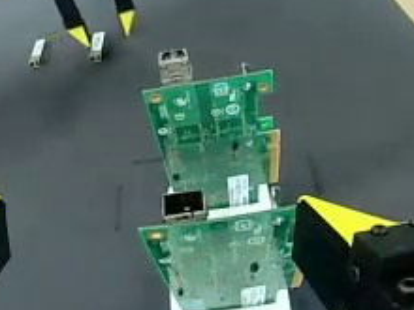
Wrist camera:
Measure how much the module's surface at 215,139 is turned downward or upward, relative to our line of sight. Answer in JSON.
{"direction": "down", "degrees": 48}
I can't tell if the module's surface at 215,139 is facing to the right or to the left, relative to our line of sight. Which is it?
right
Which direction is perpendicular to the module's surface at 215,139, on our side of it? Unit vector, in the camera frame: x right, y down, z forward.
(0.11, 0.77, -0.63)
